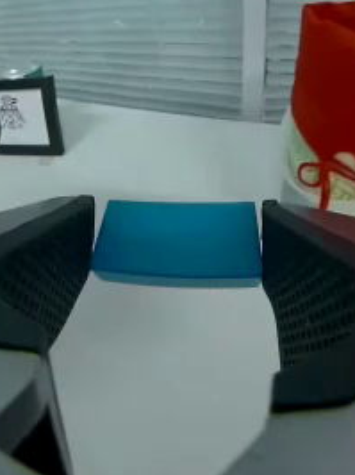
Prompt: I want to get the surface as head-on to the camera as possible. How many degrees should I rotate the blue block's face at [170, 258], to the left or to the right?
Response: turn it to the right by 2 degrees

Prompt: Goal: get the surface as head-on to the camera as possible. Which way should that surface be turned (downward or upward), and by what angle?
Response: turn it downward by 7 degrees

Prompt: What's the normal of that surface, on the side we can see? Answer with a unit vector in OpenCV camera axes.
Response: (-0.01, -0.19, -0.98)

